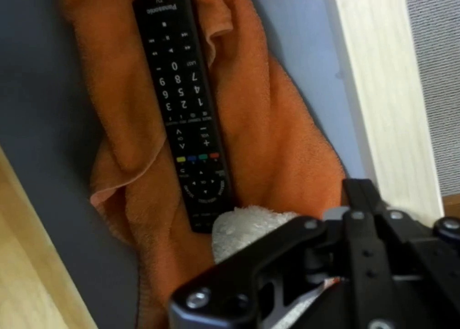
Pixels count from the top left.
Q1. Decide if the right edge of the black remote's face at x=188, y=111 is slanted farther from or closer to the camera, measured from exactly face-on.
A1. closer

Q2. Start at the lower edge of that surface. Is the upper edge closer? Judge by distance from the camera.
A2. yes

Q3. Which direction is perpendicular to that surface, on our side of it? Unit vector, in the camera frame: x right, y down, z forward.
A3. x=-0.31, y=0.27, z=-0.91

